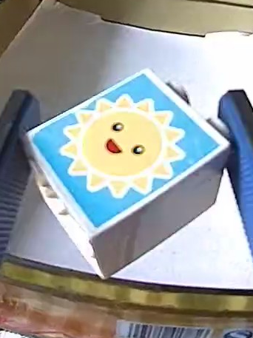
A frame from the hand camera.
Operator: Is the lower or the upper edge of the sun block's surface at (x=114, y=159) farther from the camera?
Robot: the upper edge
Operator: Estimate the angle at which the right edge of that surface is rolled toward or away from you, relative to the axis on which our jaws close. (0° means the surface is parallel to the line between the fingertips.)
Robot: 2 deg toward me
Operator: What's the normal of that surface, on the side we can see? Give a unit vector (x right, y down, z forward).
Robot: (-0.03, -0.48, -0.88)
